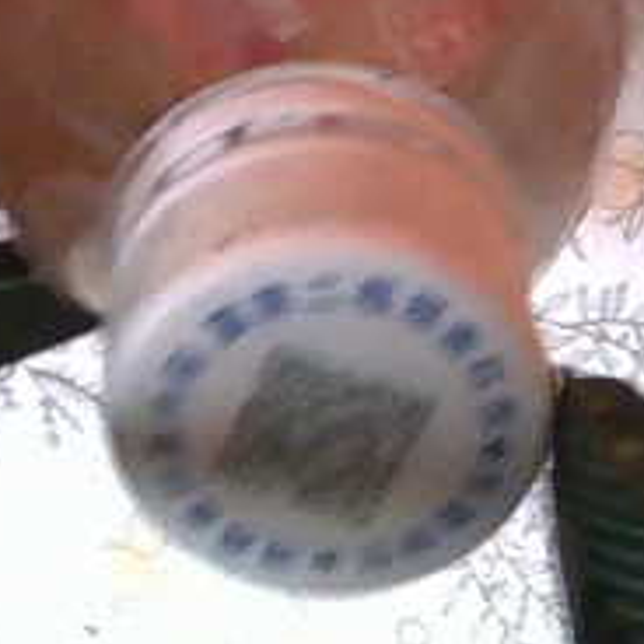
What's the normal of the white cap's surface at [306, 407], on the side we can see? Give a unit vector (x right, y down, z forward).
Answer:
[0.11, 0.59, -0.80]
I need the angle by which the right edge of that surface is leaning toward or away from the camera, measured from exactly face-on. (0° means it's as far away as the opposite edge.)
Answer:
away by 7 degrees
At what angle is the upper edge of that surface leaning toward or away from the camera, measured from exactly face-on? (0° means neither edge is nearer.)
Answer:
toward by 40 degrees
